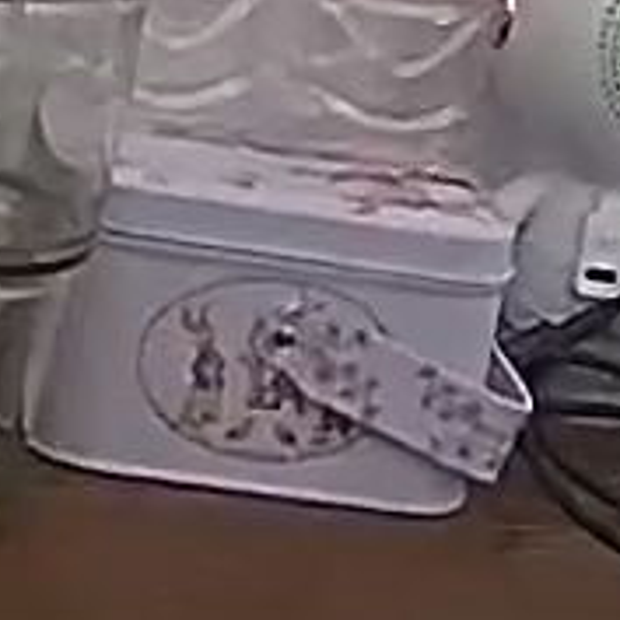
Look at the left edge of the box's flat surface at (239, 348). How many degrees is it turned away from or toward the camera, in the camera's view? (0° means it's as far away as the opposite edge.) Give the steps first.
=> Normal (right, down, forward): (0.22, 0.19, -0.96)
Result: Toward by 11 degrees
